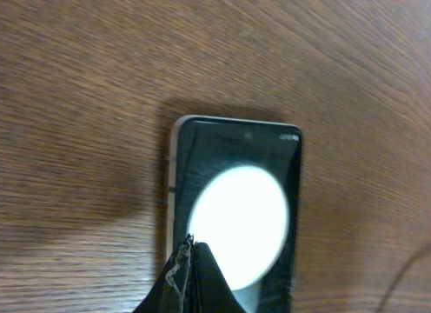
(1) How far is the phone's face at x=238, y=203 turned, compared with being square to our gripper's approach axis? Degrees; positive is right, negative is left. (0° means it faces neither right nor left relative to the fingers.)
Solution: 27
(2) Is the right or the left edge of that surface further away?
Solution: Right.
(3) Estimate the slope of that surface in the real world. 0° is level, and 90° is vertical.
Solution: 4°.
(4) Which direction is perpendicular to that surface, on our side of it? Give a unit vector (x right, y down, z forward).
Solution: (0.49, 0.07, -0.87)
